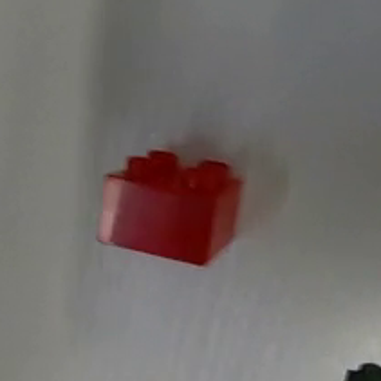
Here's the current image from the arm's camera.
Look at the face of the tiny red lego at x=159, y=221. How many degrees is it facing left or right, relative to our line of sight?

16° left

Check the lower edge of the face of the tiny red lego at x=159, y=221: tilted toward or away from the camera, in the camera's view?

Away from the camera

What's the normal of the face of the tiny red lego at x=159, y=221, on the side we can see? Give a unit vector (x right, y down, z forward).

(-0.23, 0.12, -0.97)

